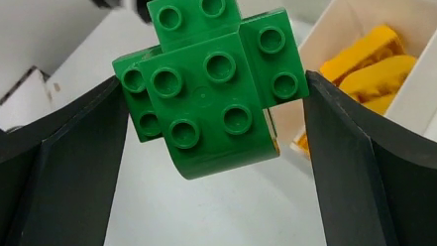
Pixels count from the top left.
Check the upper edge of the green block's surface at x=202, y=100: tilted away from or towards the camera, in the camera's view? towards the camera
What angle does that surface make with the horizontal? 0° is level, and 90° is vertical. 55 degrees
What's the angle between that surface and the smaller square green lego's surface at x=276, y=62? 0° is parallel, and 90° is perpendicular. 8 degrees
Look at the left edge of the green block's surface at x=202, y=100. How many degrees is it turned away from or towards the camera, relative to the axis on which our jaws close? away from the camera by 1 degree
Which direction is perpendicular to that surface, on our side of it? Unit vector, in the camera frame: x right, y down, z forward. x=-0.05, y=0.32, z=-0.95
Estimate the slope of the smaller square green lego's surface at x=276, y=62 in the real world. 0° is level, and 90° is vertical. 53 degrees
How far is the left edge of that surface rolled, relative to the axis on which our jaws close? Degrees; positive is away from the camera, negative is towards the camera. -3
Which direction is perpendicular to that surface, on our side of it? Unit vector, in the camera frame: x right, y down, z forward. x=0.01, y=0.21, z=-0.98
